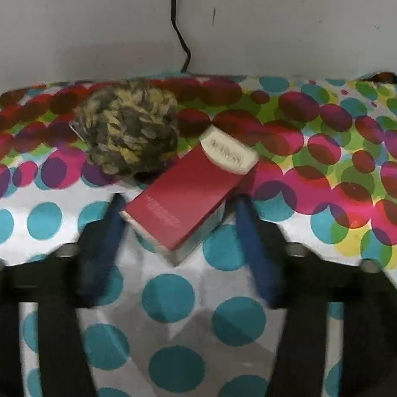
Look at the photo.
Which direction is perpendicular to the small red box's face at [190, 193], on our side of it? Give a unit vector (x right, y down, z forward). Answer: [0.02, -0.43, -0.90]
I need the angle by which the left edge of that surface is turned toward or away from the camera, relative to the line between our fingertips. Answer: 2° away
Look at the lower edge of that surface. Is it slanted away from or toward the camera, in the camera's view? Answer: toward
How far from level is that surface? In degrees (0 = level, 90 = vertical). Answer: 2°
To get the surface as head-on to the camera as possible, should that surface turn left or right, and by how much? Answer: 0°
